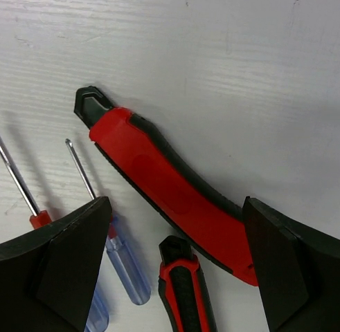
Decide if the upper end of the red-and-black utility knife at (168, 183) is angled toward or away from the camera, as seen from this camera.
toward

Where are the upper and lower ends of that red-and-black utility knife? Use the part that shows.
(78, 90) and (261, 279)

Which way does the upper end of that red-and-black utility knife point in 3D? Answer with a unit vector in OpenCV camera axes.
x=-0.68, y=-0.72, z=-0.16

